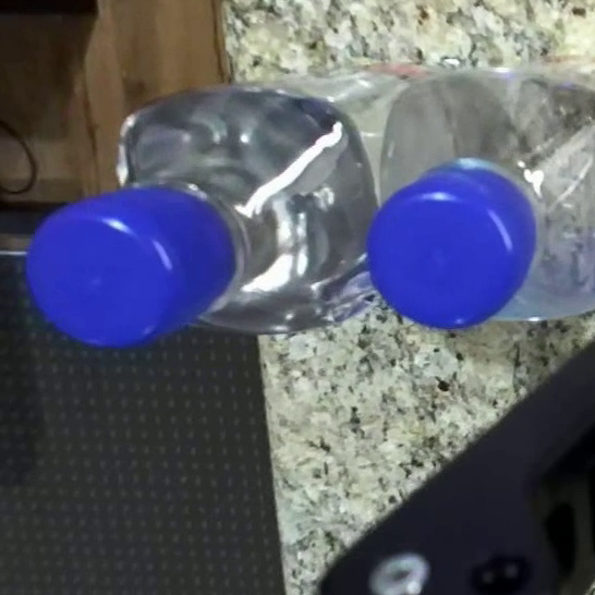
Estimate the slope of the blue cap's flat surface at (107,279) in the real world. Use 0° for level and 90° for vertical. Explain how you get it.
Normal (right, down, forward): [-0.39, 0.28, -0.88]
Up: [-0.43, 0.32, -0.84]
Result: 4 degrees.

